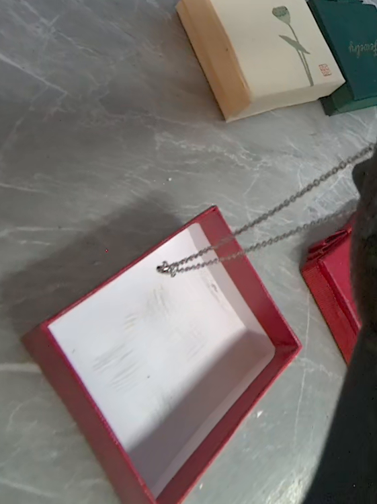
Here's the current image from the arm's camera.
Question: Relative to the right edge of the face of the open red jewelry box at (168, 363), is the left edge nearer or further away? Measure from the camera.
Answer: nearer

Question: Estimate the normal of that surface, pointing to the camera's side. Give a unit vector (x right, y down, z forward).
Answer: (0.41, -0.21, -0.89)

